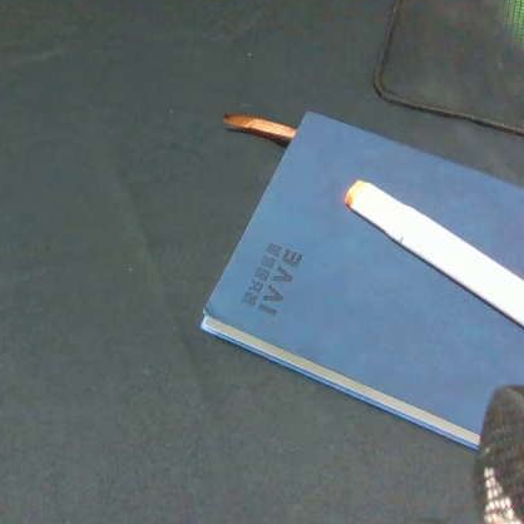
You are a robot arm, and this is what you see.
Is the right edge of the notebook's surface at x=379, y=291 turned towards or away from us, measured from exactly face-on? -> away
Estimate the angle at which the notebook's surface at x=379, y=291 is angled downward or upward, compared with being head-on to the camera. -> 31 degrees up
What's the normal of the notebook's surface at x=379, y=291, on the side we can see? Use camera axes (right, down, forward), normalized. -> [0.16, -0.52, -0.84]
